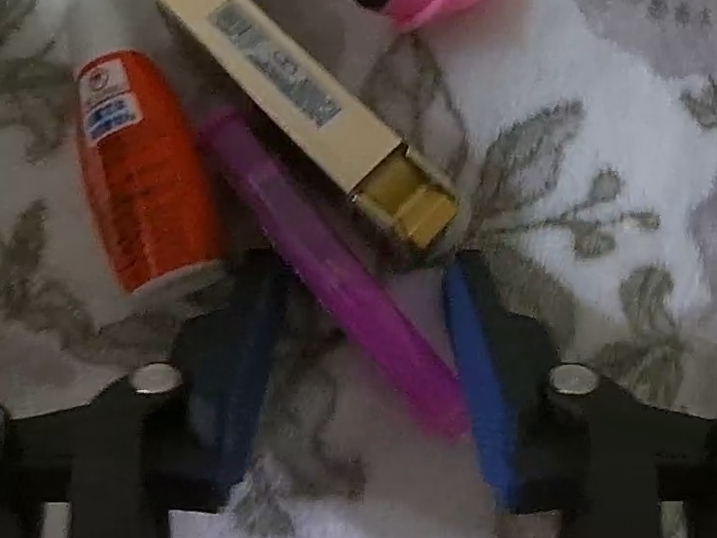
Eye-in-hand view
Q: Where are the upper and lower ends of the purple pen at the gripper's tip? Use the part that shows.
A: column 210, row 116 and column 468, row 429
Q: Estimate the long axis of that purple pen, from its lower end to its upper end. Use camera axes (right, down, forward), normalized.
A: (-0.64, -0.77, 0.05)
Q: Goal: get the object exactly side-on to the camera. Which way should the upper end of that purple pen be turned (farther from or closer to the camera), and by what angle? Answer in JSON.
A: {"turn": "closer", "degrees": 4}
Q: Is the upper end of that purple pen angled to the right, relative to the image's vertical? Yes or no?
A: no
